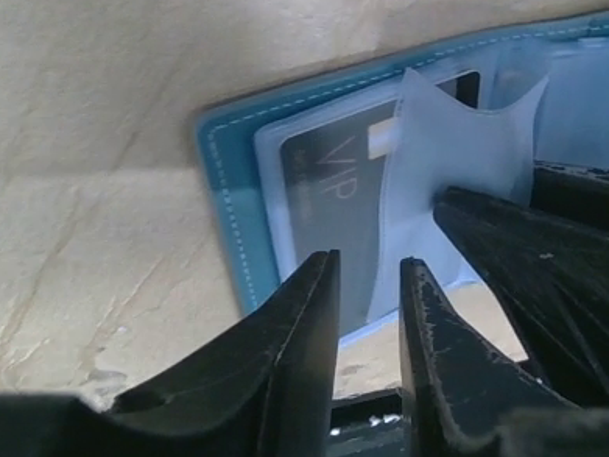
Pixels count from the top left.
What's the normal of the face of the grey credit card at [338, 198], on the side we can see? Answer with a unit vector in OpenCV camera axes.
[0.37, 0.66, -0.65]

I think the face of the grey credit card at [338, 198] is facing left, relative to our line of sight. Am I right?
No

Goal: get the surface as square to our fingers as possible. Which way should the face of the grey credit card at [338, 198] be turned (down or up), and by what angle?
Turn it 6° down

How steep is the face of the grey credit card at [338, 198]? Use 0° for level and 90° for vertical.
3°

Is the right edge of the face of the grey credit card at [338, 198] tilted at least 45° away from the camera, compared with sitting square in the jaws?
No

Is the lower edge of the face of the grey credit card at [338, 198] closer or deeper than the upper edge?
Deeper

